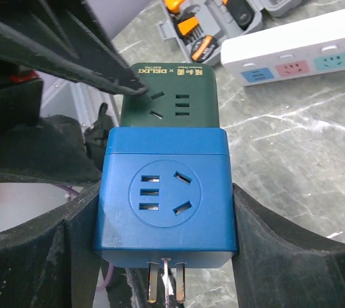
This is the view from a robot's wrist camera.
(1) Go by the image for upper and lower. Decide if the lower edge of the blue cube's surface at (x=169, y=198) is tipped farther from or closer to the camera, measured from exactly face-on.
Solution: Closer.
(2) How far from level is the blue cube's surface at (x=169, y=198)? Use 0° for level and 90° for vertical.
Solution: 33°.
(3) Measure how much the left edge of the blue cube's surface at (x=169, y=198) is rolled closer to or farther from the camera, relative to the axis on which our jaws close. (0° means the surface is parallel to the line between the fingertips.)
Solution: 0°.
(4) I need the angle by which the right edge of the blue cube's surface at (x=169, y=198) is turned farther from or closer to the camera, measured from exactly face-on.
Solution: 2° closer.
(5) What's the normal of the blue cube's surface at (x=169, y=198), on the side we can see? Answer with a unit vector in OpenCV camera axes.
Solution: (-0.02, -0.44, -0.90)
